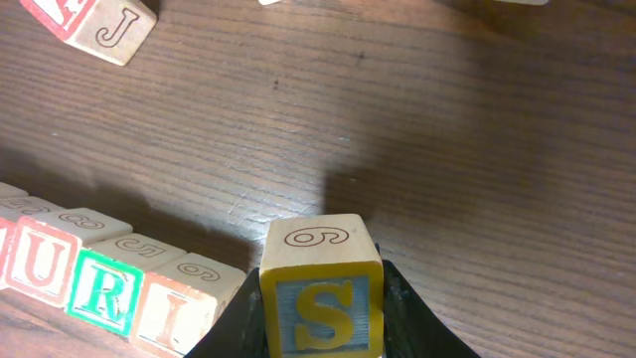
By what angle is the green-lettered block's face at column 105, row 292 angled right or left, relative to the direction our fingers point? left by 10°
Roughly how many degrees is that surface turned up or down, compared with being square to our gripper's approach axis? up by 23°
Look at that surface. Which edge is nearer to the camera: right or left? right
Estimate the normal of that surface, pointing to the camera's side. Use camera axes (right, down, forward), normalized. (-0.16, 0.03, -0.99)
